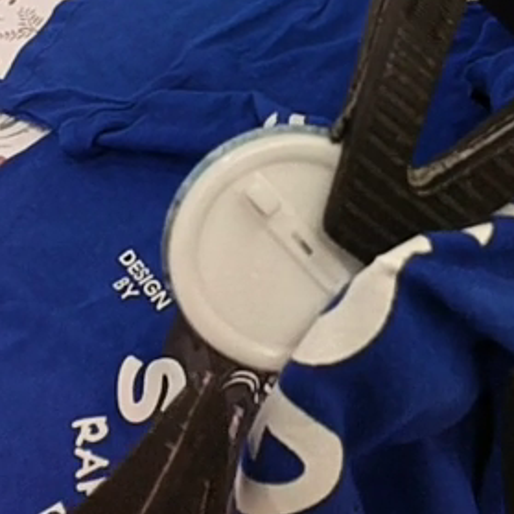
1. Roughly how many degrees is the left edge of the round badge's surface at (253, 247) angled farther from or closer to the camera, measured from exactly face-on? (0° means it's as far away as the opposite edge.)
4 degrees closer.
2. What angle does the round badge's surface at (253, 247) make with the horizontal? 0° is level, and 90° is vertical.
49 degrees.
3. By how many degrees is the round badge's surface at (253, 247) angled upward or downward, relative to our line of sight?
11 degrees down.
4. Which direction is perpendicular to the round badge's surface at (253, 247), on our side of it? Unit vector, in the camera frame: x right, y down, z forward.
[0.08, 0.20, -0.98]
